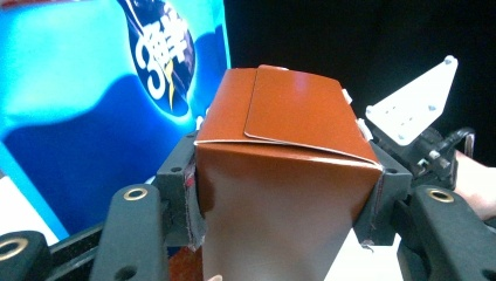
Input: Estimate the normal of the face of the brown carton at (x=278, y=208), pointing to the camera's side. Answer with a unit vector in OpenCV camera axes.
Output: (-0.06, 0.51, -0.86)
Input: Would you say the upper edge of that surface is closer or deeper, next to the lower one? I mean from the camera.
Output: Closer
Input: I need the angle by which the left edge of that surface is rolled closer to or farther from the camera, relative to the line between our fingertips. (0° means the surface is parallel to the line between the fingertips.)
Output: 3° farther from the camera
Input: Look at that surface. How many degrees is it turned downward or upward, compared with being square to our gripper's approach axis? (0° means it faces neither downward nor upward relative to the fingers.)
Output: 14° downward
